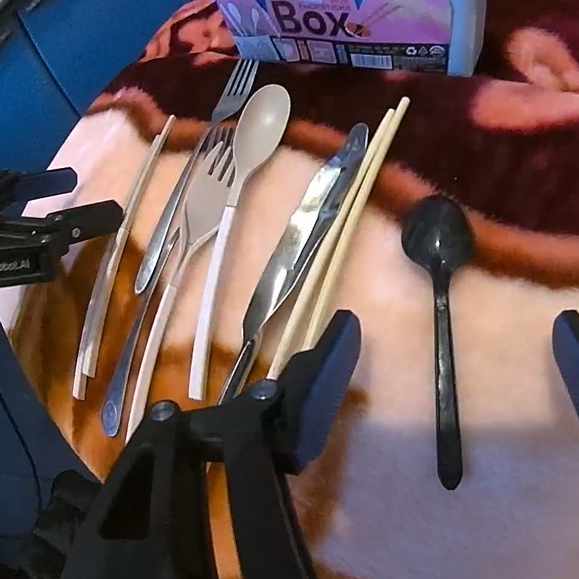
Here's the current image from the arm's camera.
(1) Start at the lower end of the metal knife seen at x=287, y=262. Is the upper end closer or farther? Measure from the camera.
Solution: Farther
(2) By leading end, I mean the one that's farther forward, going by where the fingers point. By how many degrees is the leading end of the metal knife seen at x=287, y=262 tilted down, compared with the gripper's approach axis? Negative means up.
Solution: -43
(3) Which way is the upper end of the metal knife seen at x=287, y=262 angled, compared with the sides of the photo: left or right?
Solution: Right
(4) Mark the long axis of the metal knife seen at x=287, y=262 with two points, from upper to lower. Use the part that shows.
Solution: x=367, y=125 and x=222, y=405
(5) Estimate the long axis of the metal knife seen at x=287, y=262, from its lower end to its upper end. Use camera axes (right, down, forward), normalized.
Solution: (0.45, -0.87, 0.19)
